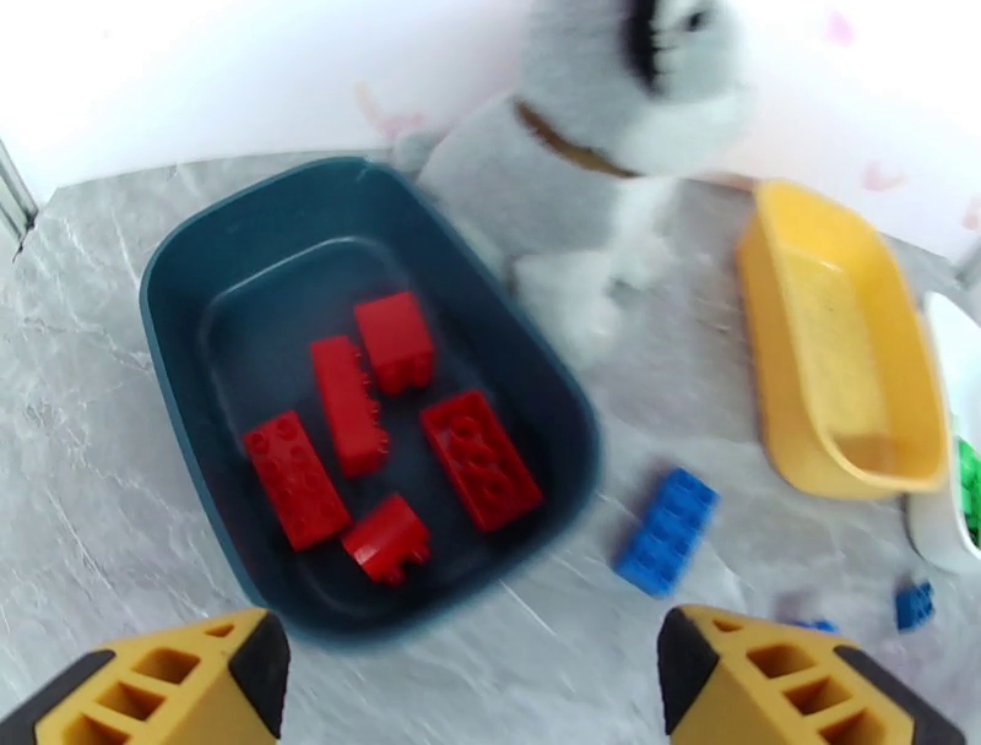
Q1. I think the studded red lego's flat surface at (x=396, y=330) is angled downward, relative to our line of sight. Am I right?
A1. nope

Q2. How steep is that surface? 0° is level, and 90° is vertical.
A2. 2°

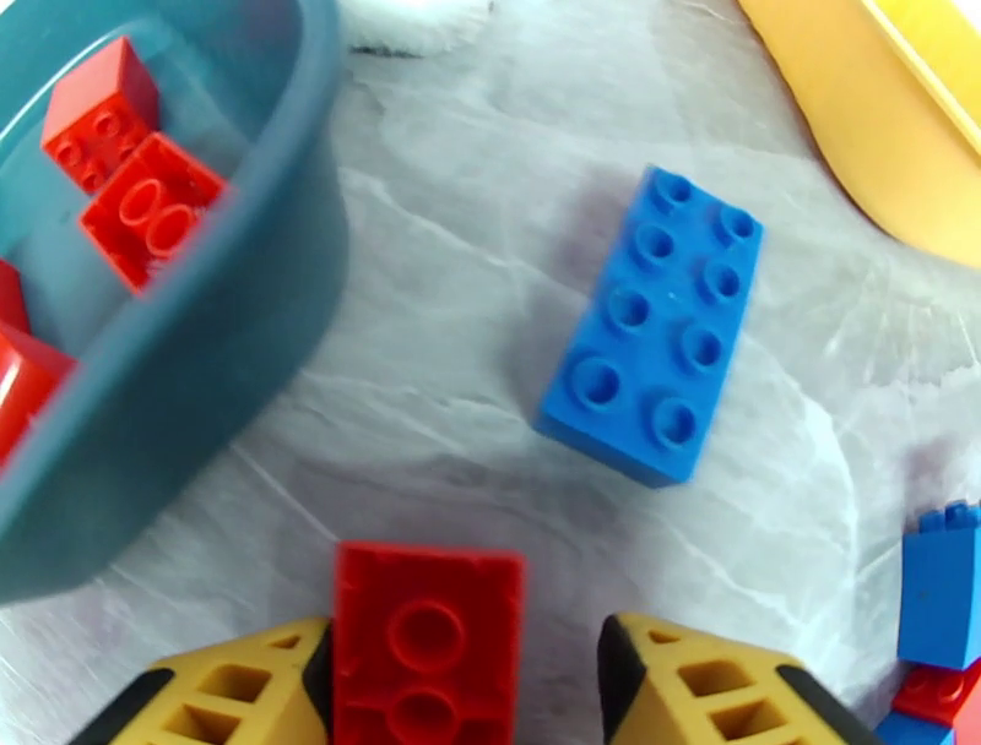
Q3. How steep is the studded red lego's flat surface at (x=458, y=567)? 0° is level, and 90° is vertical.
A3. 0°

